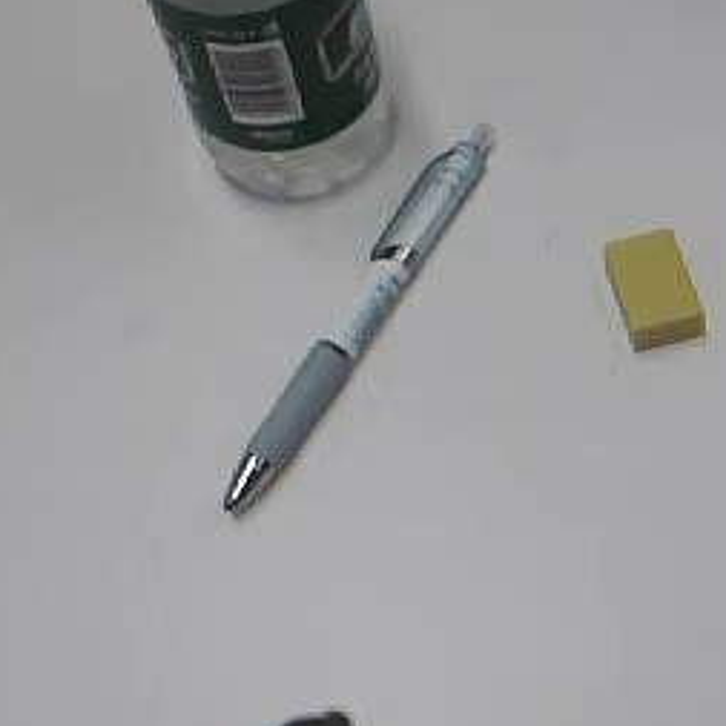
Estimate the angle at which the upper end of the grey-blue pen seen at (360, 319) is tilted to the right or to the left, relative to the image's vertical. To the right by 33°.
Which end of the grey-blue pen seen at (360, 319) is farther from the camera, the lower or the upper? The upper end.
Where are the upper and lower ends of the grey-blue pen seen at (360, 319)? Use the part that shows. (485, 125) and (233, 513)
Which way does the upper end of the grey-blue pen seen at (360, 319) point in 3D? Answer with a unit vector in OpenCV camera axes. x=0.48, y=-0.75, z=0.45
